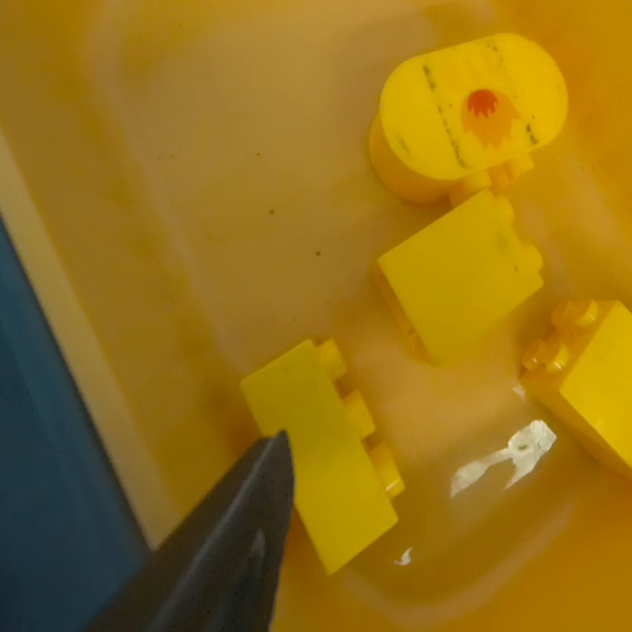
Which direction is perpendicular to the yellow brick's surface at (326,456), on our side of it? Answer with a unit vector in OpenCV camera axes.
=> (0.04, -0.04, -1.00)
